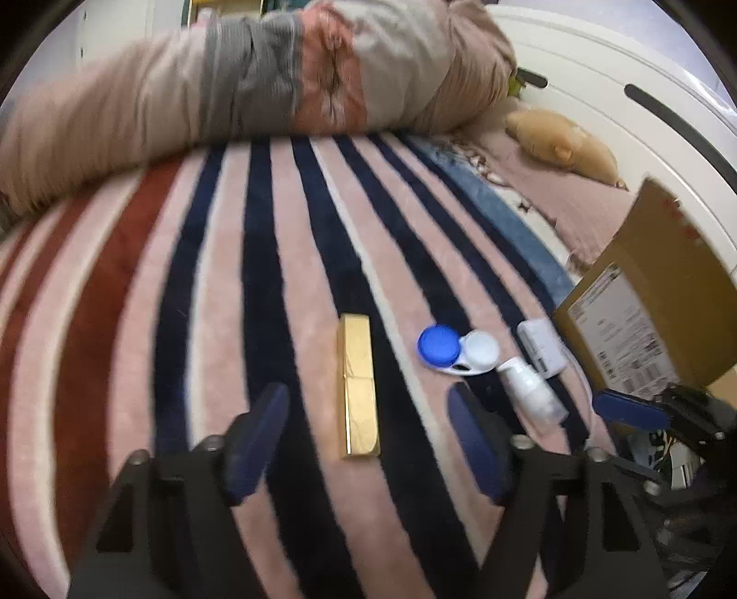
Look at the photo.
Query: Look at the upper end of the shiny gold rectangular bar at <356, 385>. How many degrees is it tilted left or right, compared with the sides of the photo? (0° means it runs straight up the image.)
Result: Left by 3°.
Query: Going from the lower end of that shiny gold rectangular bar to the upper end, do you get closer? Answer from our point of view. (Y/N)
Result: N
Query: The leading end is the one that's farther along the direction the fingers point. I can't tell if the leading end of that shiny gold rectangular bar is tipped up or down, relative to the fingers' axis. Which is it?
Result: Up.
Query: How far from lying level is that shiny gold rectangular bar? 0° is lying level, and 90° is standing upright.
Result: 0°.
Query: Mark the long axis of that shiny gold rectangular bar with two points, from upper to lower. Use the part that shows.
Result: <353, 313> and <360, 457>
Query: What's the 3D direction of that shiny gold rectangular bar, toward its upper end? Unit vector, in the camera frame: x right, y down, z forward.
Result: [-0.06, -0.77, 0.63]
